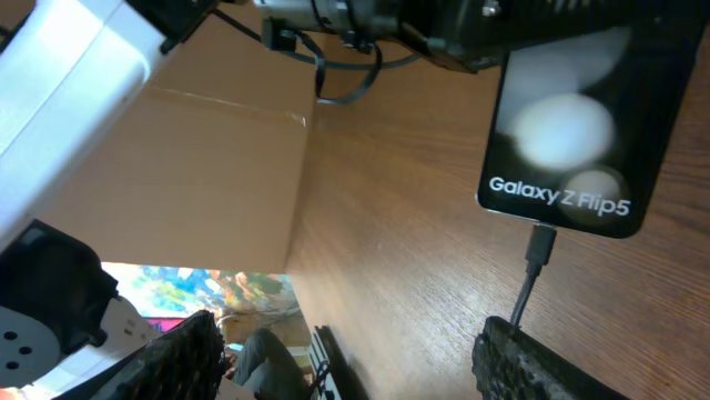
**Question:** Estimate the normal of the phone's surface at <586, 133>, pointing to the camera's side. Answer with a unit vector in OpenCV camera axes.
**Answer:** (-0.57, 0.13, -0.81)

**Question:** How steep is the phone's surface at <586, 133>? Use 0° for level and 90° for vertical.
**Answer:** 35°.

